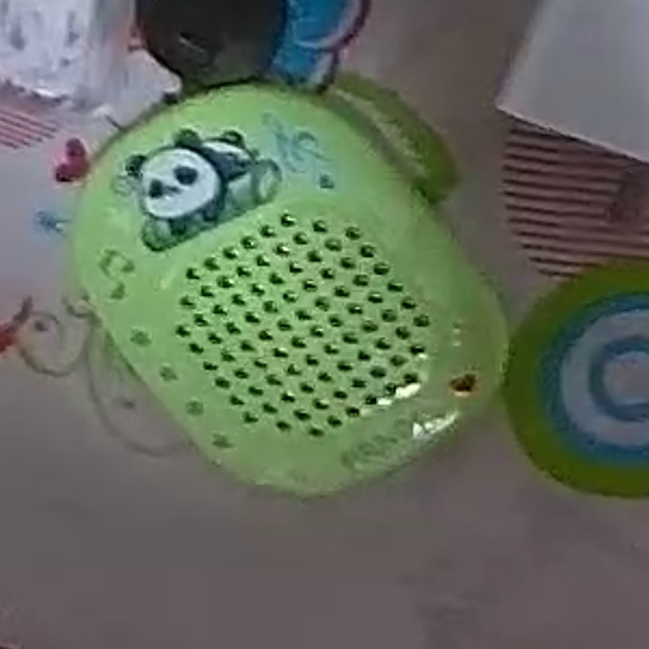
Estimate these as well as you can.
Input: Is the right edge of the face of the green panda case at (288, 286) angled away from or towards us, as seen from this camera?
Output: Towards us
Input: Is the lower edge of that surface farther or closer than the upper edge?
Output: Farther
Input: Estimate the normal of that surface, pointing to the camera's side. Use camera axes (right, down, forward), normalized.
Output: (-0.13, 0.23, -0.97)
